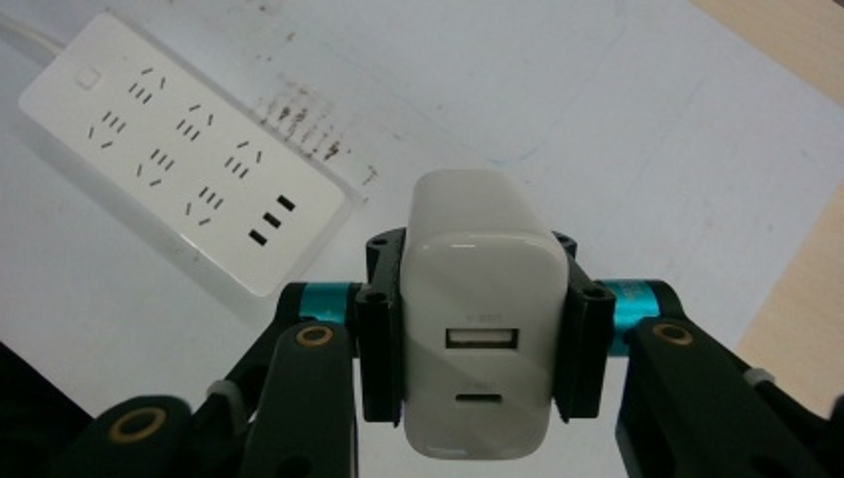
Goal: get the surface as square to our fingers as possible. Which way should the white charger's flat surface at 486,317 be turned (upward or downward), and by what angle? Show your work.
Normal (right, down, forward): (0.00, 0.31, -0.95)
Fingers: (-0.01, -0.31, 0.95)
Result: 0°.
